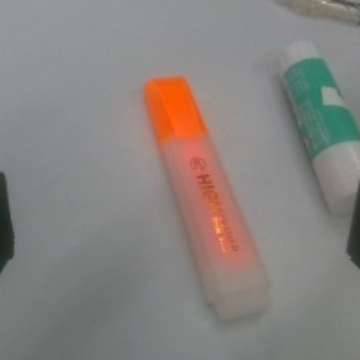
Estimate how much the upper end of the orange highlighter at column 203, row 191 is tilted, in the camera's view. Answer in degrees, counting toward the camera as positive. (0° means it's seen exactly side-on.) -28
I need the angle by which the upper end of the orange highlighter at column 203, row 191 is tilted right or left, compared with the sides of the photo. 19° left
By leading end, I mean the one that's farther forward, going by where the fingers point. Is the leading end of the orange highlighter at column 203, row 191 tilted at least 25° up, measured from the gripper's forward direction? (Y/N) Y
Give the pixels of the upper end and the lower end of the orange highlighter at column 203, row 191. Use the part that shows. column 163, row 75 and column 245, row 316
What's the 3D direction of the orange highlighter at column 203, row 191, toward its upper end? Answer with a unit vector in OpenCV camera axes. (-0.26, -0.84, 0.47)
